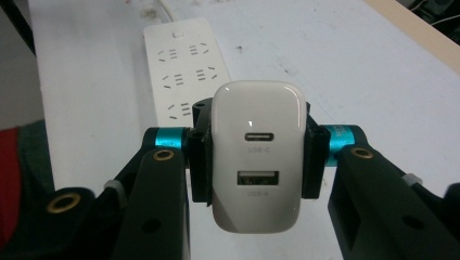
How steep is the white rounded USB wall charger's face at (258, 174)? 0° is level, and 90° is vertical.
35°
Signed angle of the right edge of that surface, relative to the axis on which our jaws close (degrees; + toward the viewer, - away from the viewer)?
2
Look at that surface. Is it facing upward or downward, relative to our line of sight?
down
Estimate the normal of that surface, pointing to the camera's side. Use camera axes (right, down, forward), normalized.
[-0.04, 0.09, -1.00]
